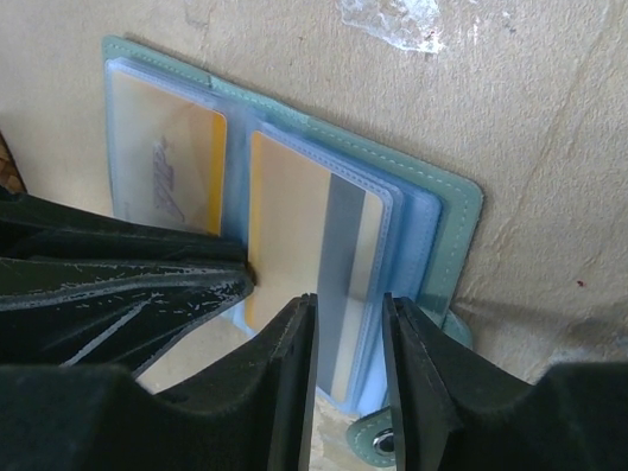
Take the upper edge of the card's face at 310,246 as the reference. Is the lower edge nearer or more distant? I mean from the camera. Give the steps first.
Normal (right, down, forward): (-0.64, 0.38, -0.67)
Result: more distant
